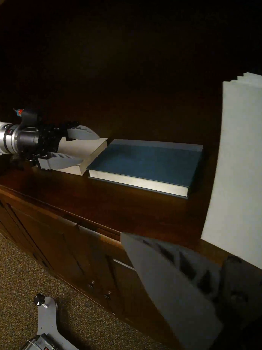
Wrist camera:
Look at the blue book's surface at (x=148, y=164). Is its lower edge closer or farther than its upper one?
closer
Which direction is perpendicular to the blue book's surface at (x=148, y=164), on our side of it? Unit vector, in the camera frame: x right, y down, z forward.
(-0.11, -0.79, -0.61)
